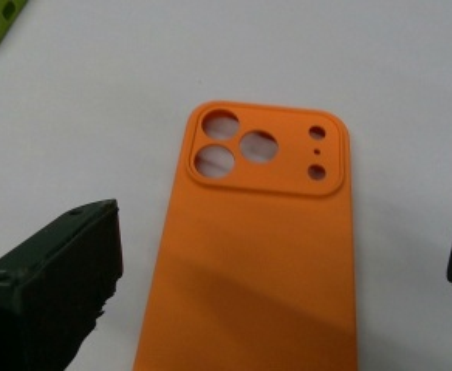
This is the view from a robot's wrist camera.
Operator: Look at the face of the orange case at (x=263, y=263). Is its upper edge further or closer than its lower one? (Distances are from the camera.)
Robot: Further
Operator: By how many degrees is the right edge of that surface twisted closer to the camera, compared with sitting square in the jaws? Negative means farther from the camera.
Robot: -1
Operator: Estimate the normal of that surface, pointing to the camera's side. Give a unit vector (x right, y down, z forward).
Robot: x=-0.04, y=-0.42, z=-0.91
